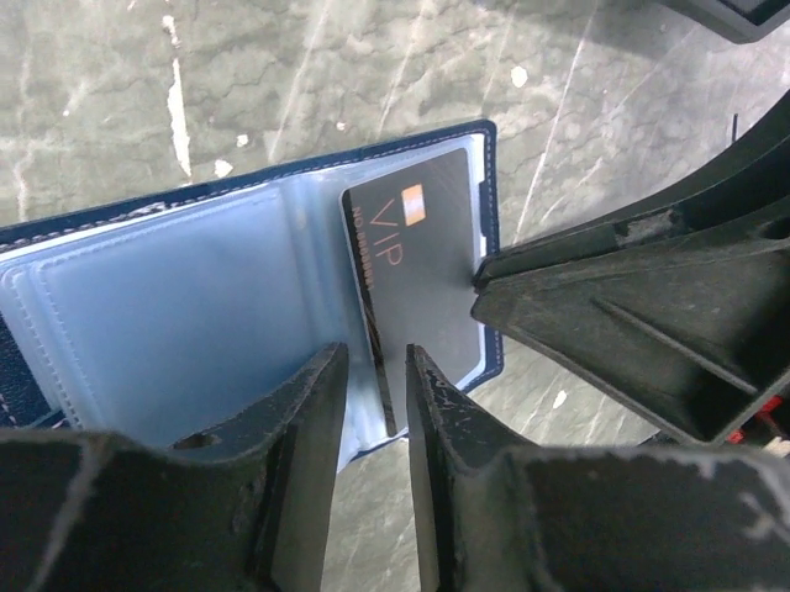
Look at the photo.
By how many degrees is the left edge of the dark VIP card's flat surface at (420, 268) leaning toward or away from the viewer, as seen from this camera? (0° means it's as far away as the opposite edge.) 46° toward.
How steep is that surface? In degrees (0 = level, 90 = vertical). 6°.
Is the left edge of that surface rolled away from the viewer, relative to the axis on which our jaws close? No.
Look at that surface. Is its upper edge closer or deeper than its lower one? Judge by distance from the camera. Closer.
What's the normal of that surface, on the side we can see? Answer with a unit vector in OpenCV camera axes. [0.67, 0.22, -0.71]
